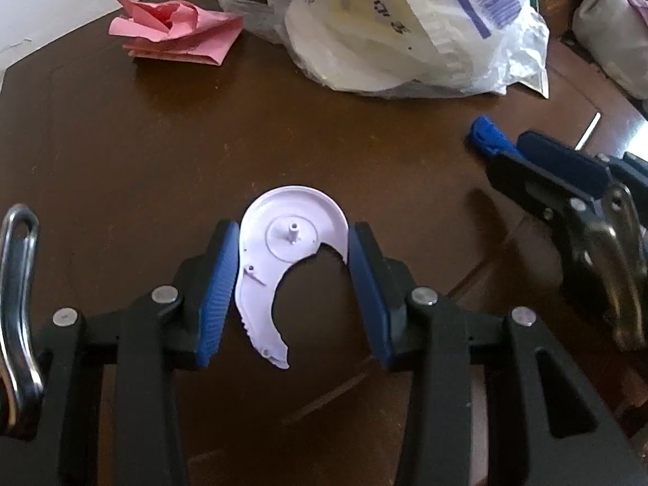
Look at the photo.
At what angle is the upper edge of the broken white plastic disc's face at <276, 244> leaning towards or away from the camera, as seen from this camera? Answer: 9° away
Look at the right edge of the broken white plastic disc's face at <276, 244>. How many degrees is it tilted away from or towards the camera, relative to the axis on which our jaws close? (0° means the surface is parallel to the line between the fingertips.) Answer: 5° away
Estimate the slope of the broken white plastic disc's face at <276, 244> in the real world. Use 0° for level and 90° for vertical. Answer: 15°
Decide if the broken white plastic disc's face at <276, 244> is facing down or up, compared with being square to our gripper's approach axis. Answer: up
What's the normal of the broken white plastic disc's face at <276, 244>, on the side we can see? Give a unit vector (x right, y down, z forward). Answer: (0.20, -0.17, -0.97)
